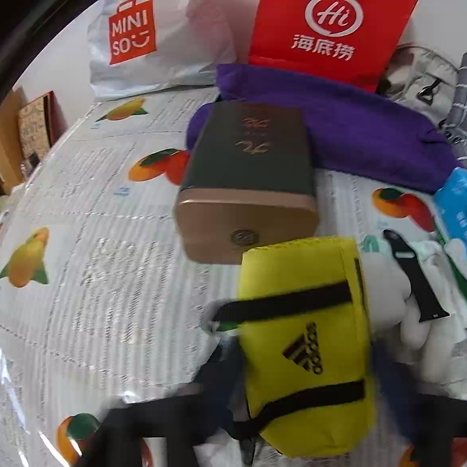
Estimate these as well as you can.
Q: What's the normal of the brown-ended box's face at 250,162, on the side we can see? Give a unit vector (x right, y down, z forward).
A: x=-0.02, y=-0.56, z=-0.83
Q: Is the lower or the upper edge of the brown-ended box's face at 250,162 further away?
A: The upper edge
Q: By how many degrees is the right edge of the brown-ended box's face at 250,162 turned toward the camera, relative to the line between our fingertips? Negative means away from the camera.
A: -13
